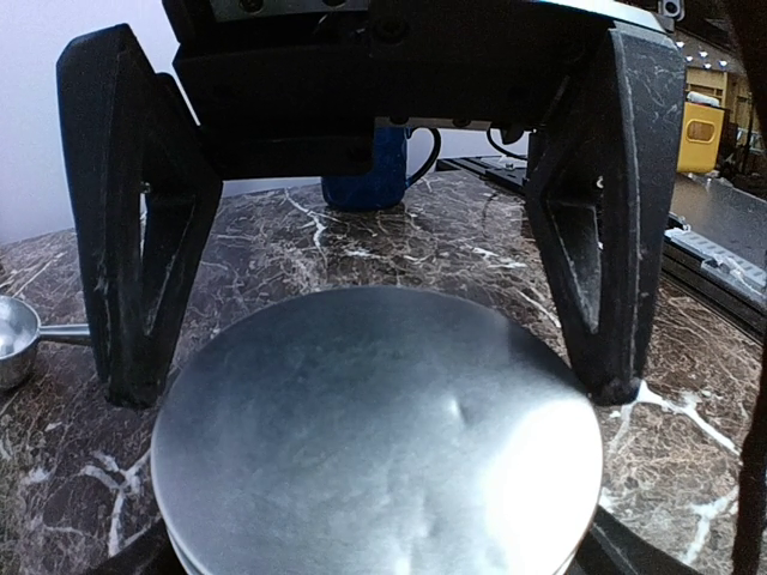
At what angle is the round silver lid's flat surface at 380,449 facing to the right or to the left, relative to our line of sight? 0°
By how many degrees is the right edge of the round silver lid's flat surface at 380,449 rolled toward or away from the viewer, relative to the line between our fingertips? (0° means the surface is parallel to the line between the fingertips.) 1° away
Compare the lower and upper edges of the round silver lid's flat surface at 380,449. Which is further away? upper
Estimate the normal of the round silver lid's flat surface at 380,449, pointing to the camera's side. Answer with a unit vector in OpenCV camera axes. x=0.01, y=-0.82, z=-0.58
